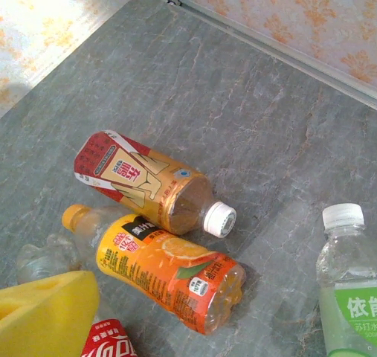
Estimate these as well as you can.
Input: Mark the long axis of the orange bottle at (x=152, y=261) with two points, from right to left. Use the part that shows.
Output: (x=234, y=312) and (x=67, y=208)
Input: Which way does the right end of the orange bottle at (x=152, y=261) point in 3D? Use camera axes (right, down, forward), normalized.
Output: [0.75, 0.31, -0.58]
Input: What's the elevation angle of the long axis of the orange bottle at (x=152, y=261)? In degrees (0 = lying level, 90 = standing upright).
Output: 2 degrees
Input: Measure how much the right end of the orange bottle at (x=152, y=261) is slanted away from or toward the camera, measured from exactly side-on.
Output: toward the camera by 38 degrees
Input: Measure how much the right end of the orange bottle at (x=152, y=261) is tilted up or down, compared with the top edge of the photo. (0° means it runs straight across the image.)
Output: down by 32 degrees
